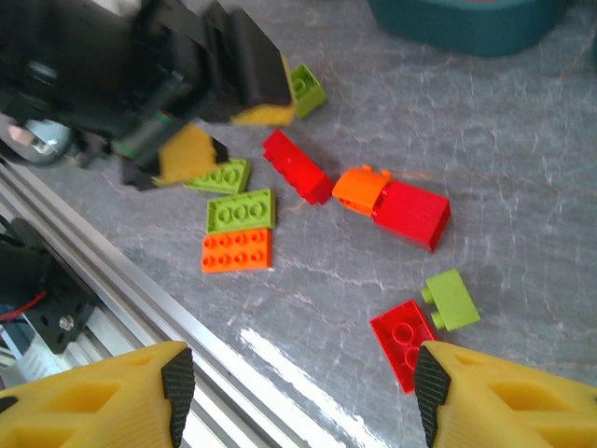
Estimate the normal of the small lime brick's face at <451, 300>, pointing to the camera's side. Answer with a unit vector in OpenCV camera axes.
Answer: x=-0.43, y=-0.25, z=-0.87
